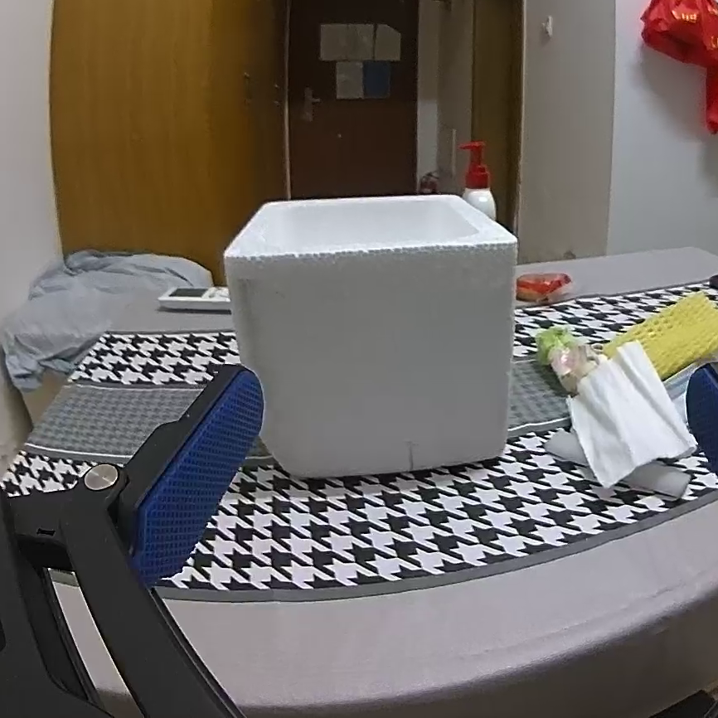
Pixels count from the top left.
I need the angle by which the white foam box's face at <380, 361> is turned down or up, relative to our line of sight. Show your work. Normal (right, down, forward): x=0.04, y=0.46, z=-0.89
Result: Down by 27 degrees.
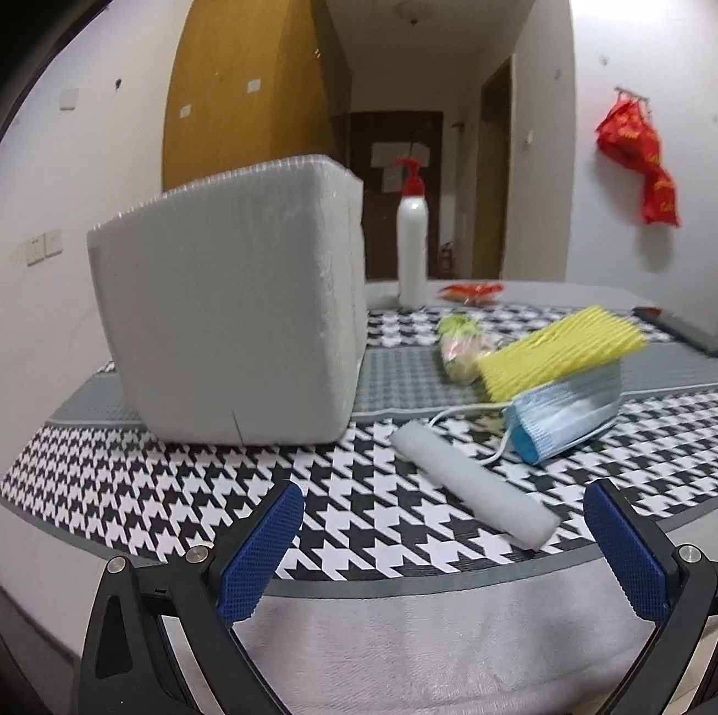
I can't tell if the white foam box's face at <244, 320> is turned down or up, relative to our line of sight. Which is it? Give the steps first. Normal (right, down, forward): x=-0.10, y=0.42, z=-0.90
Result: Down.
